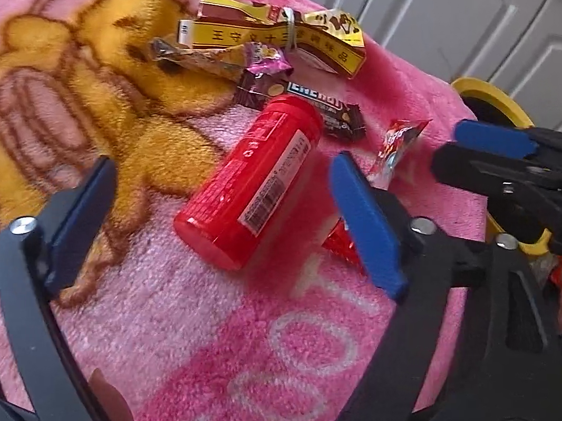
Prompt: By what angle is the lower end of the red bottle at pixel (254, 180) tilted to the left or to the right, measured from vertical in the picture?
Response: 34° left

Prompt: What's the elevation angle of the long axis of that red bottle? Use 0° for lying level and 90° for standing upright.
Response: 1°

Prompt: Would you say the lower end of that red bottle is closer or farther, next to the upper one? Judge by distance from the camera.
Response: Closer

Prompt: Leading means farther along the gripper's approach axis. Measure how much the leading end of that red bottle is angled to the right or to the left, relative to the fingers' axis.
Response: 35° right

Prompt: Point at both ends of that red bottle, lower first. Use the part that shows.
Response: (199, 256) and (306, 101)

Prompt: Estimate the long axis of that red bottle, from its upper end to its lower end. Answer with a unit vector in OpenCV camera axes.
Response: (-0.43, 0.76, -0.48)

